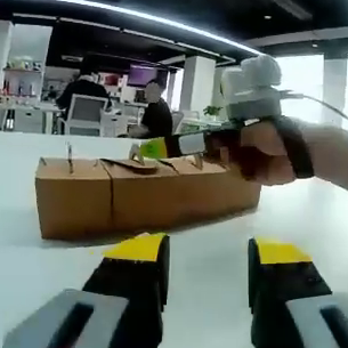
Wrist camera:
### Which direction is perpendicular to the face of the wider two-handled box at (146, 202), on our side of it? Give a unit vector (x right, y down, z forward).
x=0.50, y=0.32, z=-0.81

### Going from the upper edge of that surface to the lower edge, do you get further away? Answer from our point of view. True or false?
true

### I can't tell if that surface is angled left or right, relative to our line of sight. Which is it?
right

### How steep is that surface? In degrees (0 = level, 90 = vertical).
88°

